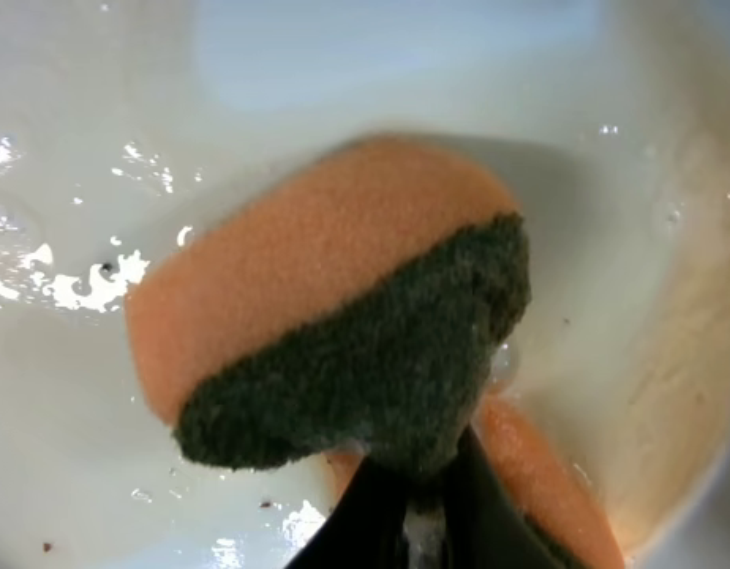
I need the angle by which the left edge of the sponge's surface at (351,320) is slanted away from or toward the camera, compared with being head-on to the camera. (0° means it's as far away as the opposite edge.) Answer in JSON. {"direction": "away", "degrees": 20}
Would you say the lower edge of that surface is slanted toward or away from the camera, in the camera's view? Toward
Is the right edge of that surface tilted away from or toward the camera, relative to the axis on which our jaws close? Toward
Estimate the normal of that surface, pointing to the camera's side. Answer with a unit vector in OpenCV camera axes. (-0.30, -0.28, -0.91)
